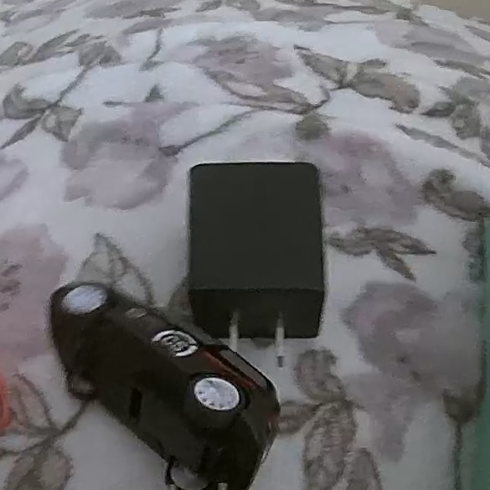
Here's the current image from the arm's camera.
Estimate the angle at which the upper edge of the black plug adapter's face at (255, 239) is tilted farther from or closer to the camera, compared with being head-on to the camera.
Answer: 39 degrees farther from the camera.
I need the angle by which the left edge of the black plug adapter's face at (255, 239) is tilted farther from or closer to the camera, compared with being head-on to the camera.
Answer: 0 degrees.
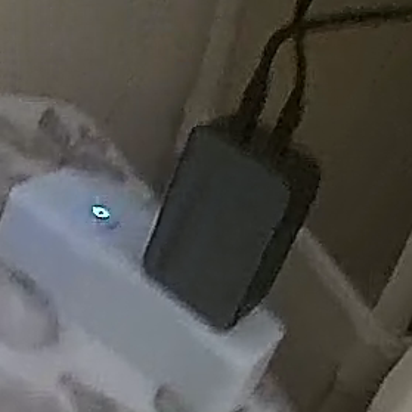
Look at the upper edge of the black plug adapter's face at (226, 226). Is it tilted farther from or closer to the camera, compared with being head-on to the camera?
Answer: Closer to the camera.
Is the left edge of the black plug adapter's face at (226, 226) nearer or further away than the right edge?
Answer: Further away.
